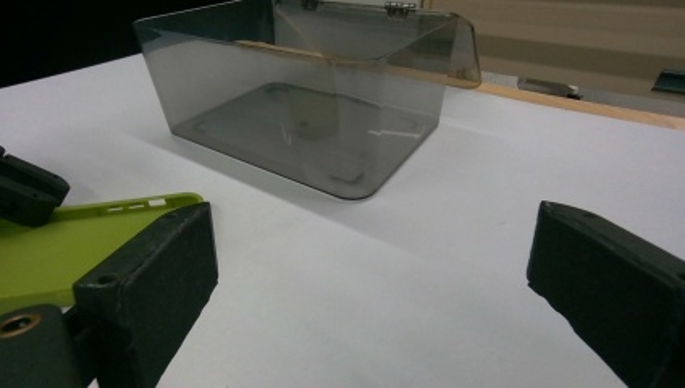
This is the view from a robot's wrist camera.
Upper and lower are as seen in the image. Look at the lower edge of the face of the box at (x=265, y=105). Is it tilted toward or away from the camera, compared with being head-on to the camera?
away from the camera

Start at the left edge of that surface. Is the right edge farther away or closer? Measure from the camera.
closer

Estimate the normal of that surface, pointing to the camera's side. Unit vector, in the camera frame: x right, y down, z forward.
x=-0.52, y=0.52, z=-0.67

